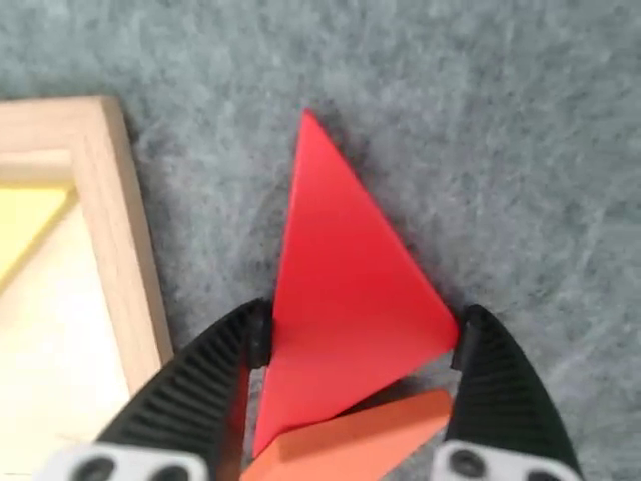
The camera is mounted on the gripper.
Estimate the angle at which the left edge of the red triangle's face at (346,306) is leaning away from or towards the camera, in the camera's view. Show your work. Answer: Normal (right, down, forward): [0.02, 0.39, -0.92]
Result: 5 degrees towards
